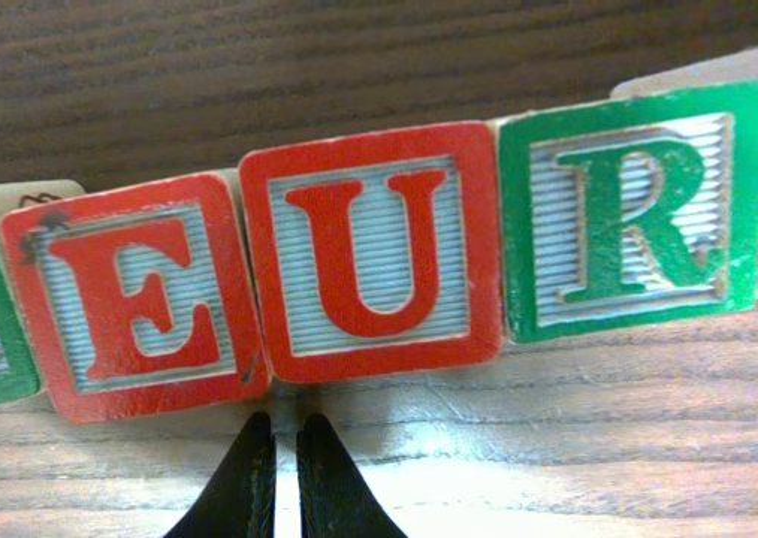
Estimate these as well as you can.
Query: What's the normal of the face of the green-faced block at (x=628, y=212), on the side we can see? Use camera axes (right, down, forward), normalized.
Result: [0.14, 0.22, -0.97]
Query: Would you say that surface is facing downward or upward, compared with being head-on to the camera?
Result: downward
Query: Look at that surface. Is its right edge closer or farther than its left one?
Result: farther
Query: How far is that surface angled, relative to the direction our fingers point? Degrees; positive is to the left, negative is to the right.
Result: 3
